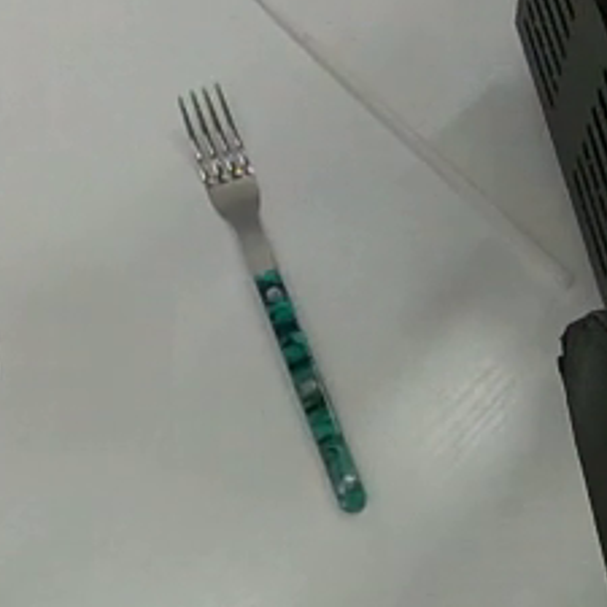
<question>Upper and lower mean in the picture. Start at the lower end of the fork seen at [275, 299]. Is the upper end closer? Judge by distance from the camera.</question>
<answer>Nope</answer>
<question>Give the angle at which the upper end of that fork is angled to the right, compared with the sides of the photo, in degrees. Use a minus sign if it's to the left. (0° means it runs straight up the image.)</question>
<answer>-21</answer>
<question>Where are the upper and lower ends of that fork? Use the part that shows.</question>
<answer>[194, 91] and [358, 512]</answer>
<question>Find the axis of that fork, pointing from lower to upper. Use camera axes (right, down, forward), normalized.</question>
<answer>[-0.35, -0.86, 0.37]</answer>
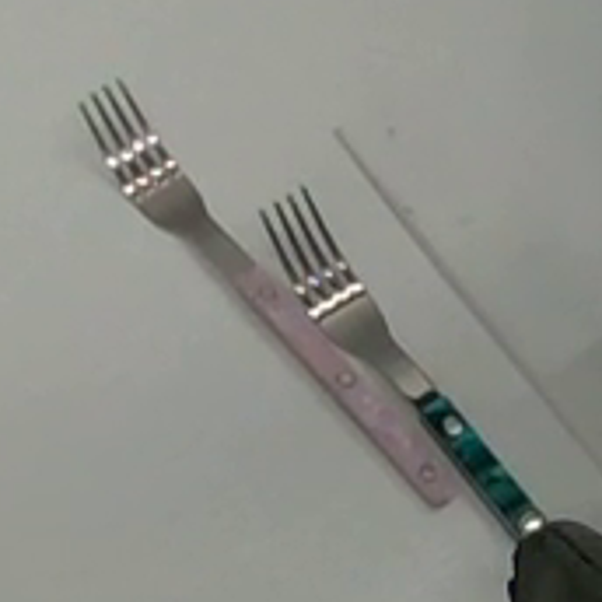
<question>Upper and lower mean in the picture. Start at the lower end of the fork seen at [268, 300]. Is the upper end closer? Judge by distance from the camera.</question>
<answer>Nope</answer>
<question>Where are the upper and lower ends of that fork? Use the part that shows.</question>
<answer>[80, 104] and [456, 496]</answer>
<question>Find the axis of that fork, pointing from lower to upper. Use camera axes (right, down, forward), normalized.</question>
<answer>[-0.66, -0.67, 0.34]</answer>
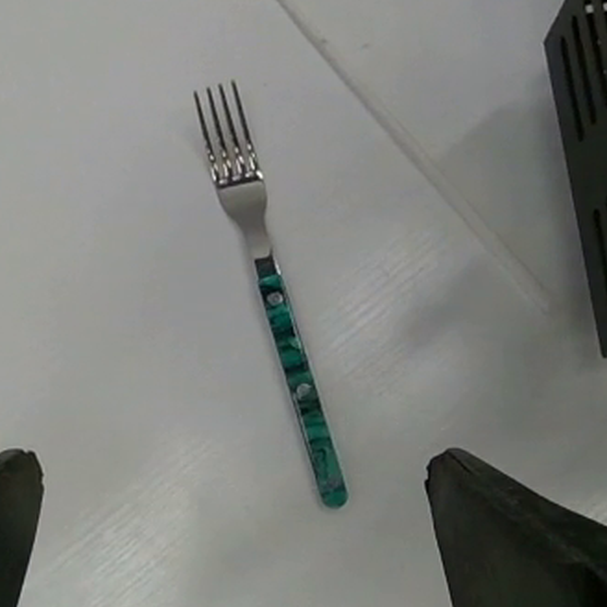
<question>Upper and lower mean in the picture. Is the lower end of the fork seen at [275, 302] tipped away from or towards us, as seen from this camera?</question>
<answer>Towards</answer>
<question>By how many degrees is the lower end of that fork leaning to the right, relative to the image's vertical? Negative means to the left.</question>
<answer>17</answer>
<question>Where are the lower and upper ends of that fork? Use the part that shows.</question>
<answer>[338, 507] and [210, 87]</answer>
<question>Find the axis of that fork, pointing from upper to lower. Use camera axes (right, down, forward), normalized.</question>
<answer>[0.29, 0.92, -0.28]</answer>
